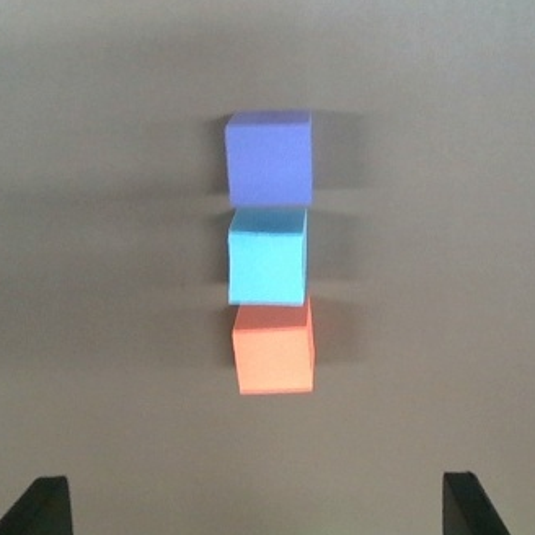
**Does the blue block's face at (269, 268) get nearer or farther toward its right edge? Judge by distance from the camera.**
Nearer

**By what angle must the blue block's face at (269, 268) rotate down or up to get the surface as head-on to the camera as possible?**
Turn it up by 25°

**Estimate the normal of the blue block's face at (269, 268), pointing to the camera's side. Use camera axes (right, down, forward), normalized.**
x=-0.15, y=0.42, z=-0.90

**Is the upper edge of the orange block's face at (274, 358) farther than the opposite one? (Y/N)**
N

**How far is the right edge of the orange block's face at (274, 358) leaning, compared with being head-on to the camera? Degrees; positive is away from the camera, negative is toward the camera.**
-5

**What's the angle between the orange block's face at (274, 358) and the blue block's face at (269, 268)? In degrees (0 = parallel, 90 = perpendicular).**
4°

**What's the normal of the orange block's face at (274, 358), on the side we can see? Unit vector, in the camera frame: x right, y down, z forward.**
x=-0.08, y=0.40, z=-0.91

